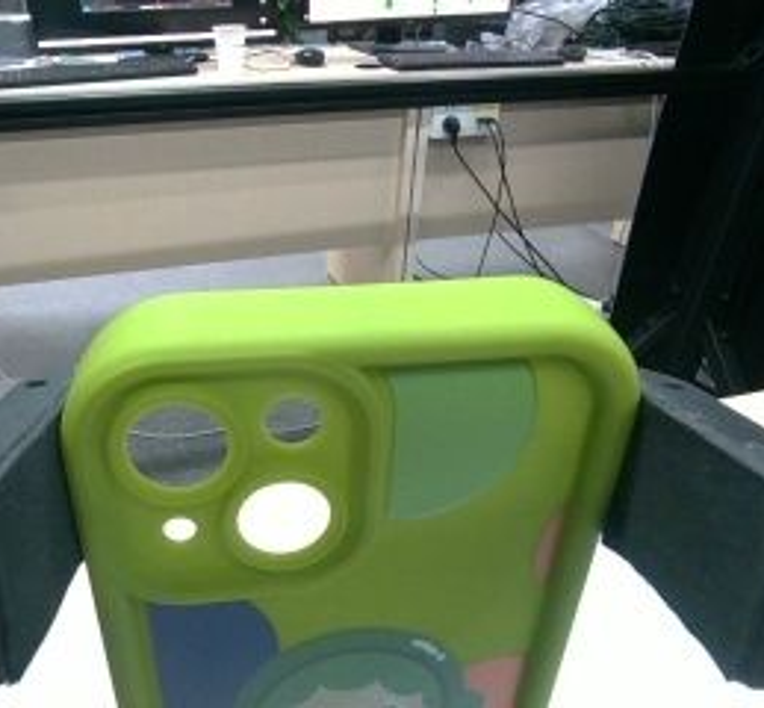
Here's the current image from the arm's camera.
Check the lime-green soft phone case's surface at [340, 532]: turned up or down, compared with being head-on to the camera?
Down

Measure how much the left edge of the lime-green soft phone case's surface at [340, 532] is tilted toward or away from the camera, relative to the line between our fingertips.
Toward the camera by 5°

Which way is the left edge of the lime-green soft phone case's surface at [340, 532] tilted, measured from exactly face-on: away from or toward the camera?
Toward the camera

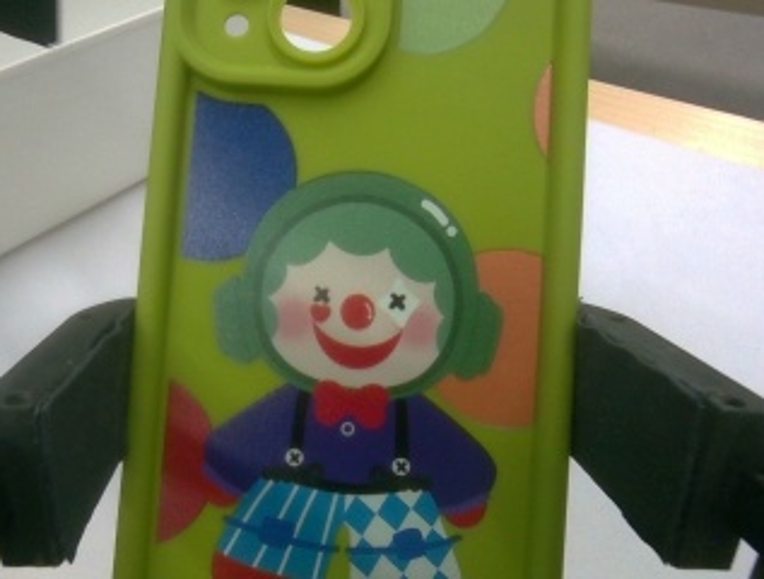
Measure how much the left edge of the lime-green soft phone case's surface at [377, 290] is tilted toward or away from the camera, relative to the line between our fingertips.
Away from the camera by 4°

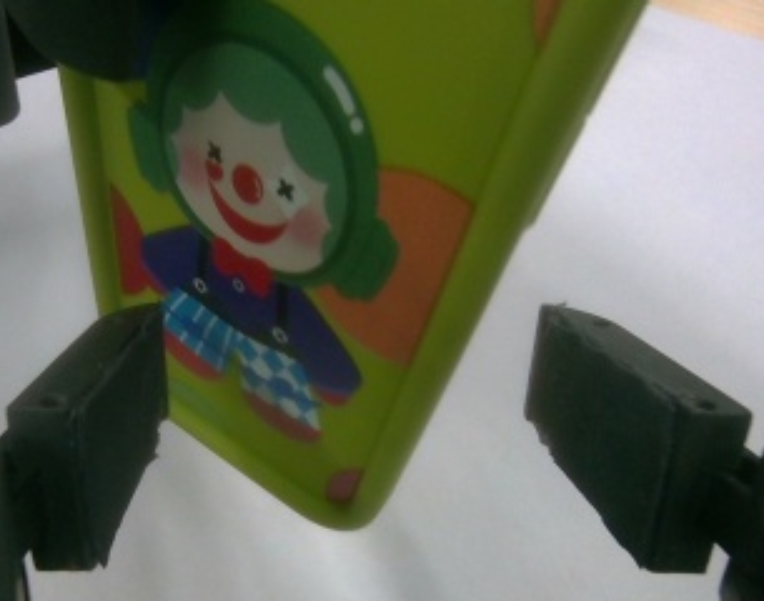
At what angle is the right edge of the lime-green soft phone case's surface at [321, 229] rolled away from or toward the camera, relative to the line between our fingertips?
Toward the camera by 36°

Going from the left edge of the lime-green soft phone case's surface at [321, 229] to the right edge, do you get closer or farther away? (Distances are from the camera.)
Closer

